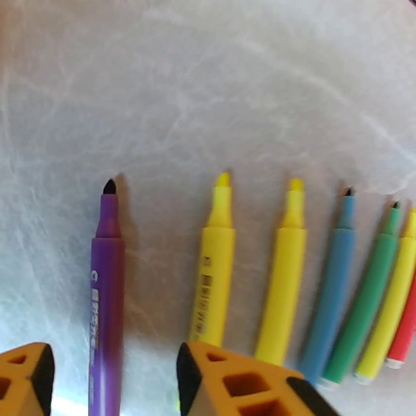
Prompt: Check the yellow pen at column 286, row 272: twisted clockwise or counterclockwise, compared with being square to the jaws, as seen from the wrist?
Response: CW

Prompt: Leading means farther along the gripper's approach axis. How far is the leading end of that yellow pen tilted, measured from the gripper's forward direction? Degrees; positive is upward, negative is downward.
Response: 52

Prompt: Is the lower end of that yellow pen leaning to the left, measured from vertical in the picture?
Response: Yes

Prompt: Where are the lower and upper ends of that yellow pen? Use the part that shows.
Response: column 267, row 363 and column 294, row 178

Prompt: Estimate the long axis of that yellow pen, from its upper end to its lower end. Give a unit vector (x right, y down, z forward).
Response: x=-0.11, y=0.98, z=-0.16

